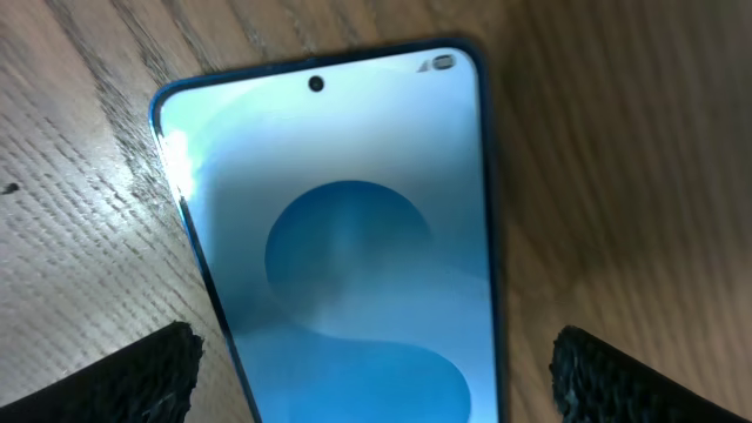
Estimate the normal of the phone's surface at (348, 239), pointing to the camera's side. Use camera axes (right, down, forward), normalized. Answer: x=0.08, y=0.32, z=-0.95
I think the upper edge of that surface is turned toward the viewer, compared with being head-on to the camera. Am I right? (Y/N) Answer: Y
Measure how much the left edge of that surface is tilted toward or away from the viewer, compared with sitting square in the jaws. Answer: toward the viewer by 5 degrees
